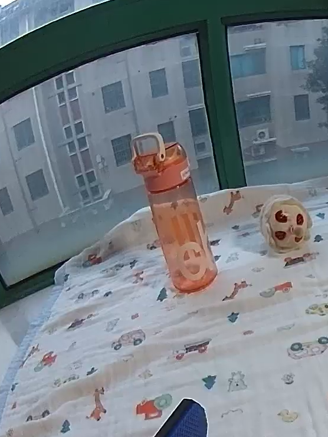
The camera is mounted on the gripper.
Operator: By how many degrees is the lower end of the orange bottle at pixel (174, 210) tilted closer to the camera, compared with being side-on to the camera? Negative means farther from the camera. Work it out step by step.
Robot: Ends: lower (200, 290); upper (153, 130)
Axis, upper to lower (right, down, forward): x=0.31, y=0.90, z=0.31
Result: -19
